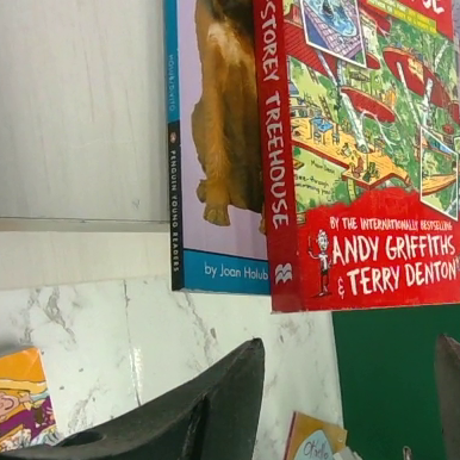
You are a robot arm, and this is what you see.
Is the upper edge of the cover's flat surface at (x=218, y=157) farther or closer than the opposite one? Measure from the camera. Farther.
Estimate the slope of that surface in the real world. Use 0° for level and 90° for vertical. 1°.
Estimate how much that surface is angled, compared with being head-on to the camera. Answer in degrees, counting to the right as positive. 43
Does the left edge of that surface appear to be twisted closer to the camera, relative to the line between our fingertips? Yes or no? Yes.
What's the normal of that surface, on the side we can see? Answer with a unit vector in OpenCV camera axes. [0.66, -0.17, -0.73]
